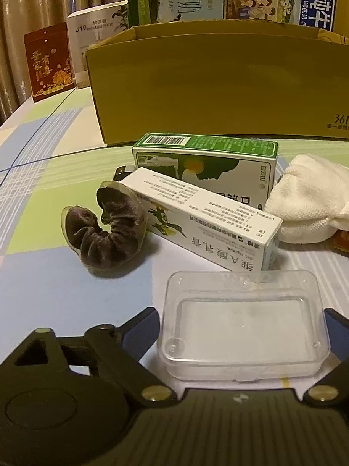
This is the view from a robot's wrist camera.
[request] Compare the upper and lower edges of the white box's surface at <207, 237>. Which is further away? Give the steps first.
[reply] Normal (right, down, forward): x=-0.62, y=0.58, z=-0.53
Result: Lower
